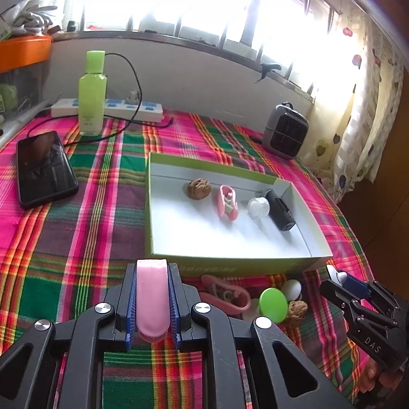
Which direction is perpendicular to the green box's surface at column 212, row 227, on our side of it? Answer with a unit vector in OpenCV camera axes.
x=0.34, y=-0.69, z=-0.64
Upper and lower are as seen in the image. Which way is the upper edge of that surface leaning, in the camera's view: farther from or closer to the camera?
Farther
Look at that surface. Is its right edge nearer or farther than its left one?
Farther
